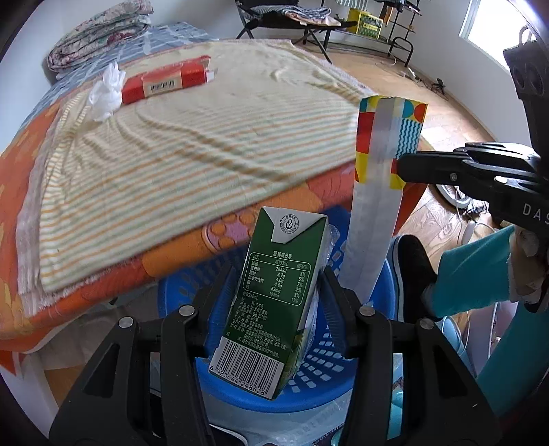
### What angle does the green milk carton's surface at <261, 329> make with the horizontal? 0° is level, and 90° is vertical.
26°

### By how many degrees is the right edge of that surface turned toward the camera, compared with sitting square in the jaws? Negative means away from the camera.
19

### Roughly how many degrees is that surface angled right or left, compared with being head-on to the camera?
left by 21°

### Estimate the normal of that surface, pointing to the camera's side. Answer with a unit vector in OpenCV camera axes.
(-0.31, -0.42, -0.86)

